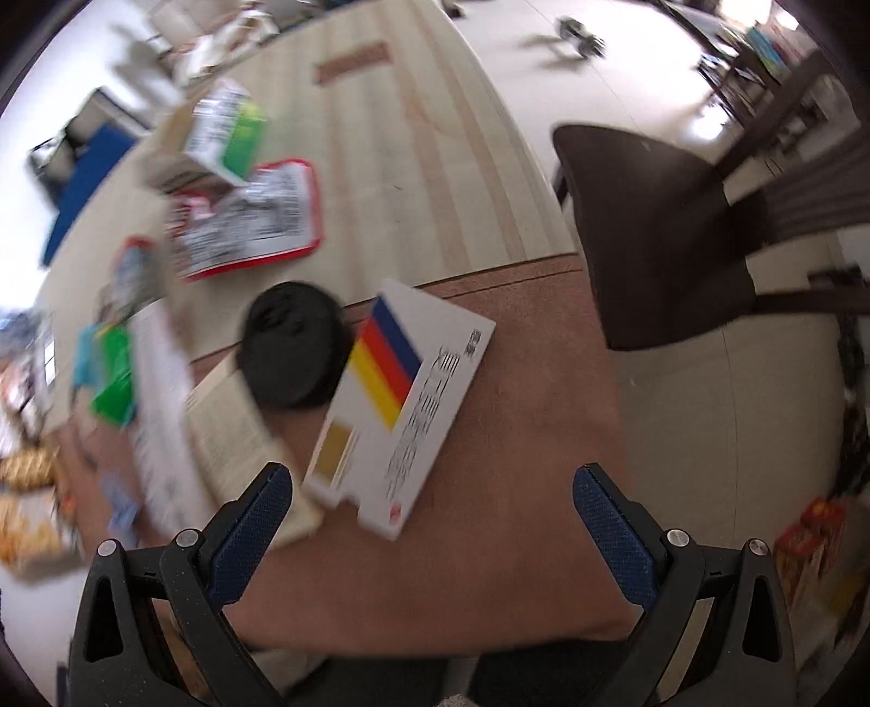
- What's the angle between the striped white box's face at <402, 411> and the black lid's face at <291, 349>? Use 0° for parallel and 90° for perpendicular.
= 2°
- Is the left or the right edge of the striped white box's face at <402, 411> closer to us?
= right
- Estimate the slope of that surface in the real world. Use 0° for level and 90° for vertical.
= 1°
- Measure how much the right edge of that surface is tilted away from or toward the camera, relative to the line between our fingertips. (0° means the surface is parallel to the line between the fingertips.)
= toward by 7°
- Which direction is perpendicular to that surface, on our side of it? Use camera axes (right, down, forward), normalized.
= x=-0.11, y=-0.04, z=-0.99
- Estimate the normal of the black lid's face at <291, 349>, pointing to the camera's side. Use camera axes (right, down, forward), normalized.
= x=-0.14, y=-0.02, z=-0.99
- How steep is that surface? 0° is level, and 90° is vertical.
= 1°
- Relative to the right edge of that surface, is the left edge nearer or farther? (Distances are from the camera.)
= farther
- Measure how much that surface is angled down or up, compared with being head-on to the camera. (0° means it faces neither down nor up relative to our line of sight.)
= up by 2°
